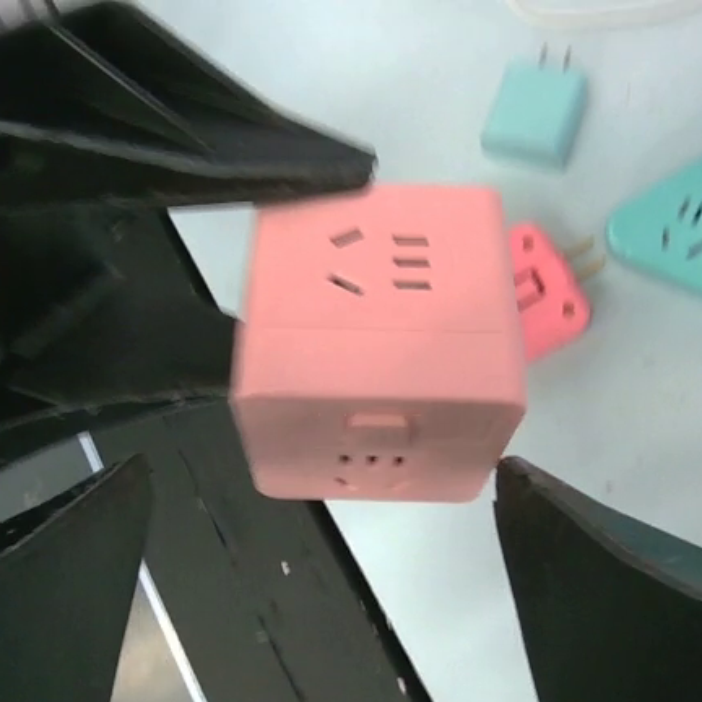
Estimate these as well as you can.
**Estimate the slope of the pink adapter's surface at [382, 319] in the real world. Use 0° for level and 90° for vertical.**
33°

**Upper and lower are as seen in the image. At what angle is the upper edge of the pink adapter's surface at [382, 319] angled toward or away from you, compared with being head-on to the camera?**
away by 36°

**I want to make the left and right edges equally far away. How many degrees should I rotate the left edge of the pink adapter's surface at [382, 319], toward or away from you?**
turn it away from me by 6°

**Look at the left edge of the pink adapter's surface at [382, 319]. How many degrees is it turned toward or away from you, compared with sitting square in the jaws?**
toward by 1°

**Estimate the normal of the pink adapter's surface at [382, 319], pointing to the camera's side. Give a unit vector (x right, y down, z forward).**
x=0.05, y=-0.55, z=-0.84

